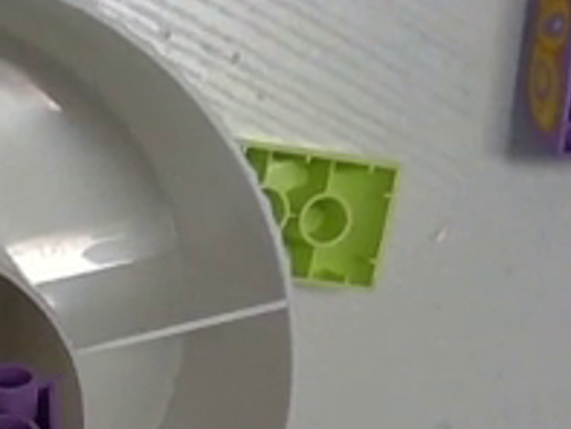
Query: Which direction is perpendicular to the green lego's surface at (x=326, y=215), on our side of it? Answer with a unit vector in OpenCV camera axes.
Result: x=0.22, y=0.18, z=-0.96
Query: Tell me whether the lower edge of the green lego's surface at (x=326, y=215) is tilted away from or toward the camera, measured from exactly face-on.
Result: Away
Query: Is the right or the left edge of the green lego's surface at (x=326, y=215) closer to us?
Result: Left
